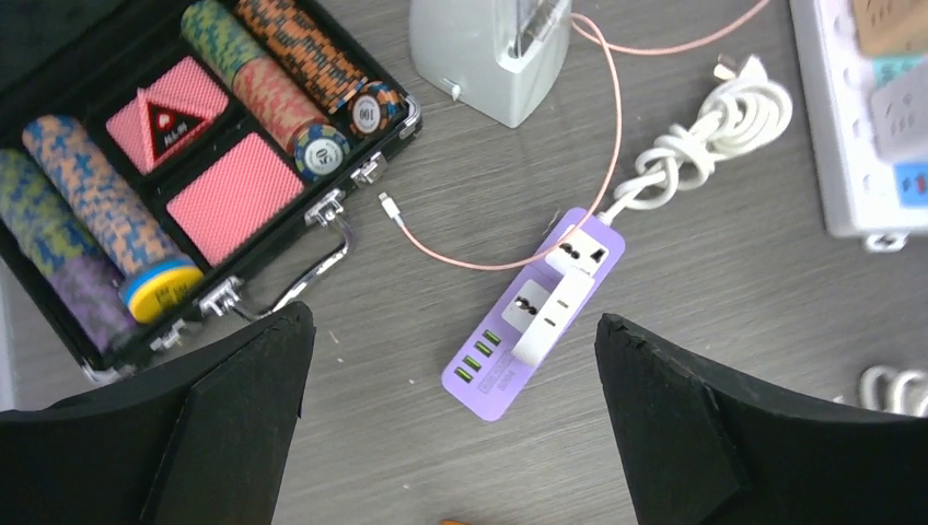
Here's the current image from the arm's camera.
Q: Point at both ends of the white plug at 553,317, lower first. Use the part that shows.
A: 522,363 and 584,272
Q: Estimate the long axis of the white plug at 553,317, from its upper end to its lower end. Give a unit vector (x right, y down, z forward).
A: (-0.57, 0.81, -0.11)
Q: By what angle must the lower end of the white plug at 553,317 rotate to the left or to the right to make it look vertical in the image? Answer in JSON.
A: {"turn": "right", "degrees": 34}
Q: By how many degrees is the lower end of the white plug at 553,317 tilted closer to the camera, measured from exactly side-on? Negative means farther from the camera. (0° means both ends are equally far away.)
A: 7
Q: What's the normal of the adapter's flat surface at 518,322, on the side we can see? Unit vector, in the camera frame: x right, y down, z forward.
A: (-0.05, -0.19, -0.98)
